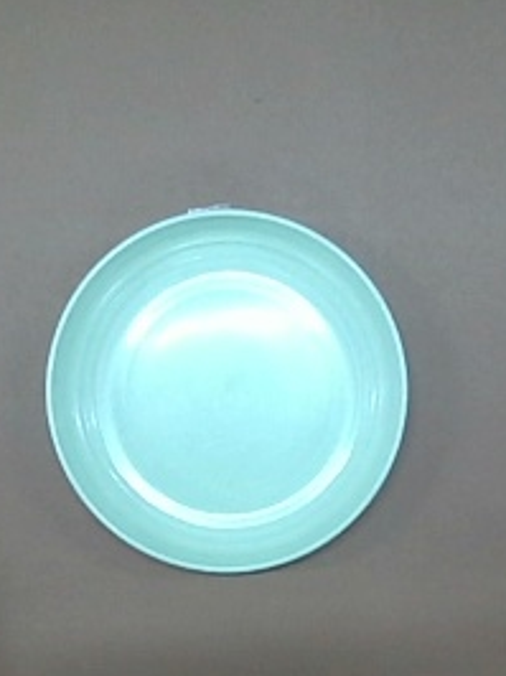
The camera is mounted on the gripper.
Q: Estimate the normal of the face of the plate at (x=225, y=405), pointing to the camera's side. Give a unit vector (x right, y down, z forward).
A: (-0.03, -0.08, -1.00)
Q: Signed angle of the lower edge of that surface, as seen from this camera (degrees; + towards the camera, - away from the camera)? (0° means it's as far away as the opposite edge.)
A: 1
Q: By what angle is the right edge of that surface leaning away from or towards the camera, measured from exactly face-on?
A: 3° towards.
